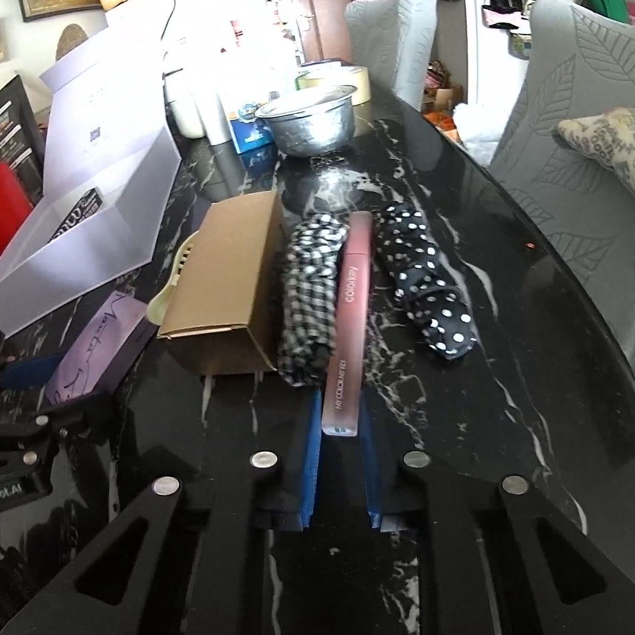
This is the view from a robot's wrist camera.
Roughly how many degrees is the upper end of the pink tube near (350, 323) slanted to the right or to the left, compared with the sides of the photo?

6 deg to the right

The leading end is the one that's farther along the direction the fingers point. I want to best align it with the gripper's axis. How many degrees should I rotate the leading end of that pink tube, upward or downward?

Turn it 41 deg downward

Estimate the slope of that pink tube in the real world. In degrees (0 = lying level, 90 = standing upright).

3 deg

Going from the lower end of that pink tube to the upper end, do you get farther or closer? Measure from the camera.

Farther

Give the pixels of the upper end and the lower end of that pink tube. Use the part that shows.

(361, 211) and (338, 436)

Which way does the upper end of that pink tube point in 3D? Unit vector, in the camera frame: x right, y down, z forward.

x=0.14, y=-0.83, z=0.53

